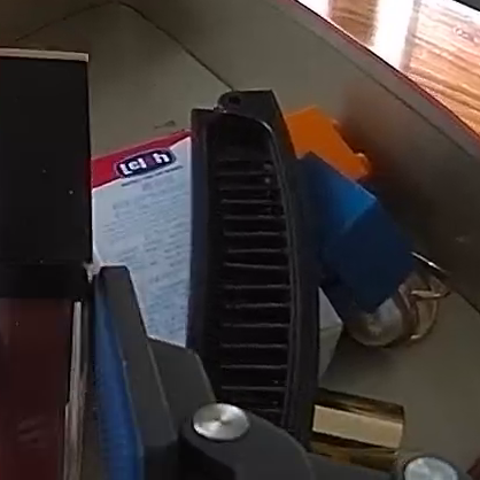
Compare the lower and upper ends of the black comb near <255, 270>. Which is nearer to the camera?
lower
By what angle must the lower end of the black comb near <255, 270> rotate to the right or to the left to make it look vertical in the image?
turn it 8° left
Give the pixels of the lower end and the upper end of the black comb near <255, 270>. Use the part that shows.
<274, 447> and <227, 94>
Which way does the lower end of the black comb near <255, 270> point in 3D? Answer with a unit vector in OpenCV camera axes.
(0.12, 0.81, -0.57)
